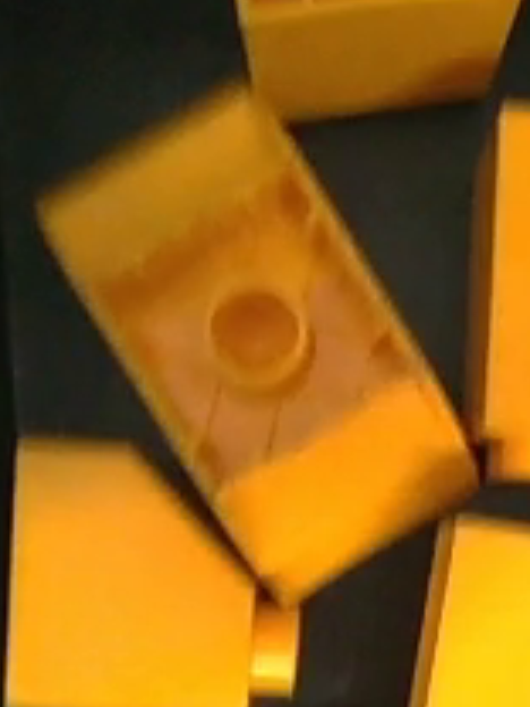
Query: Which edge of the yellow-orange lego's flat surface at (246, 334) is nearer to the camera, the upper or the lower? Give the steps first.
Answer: Normal (right, down, forward): [-0.06, -0.13, -0.99]
Result: the lower edge
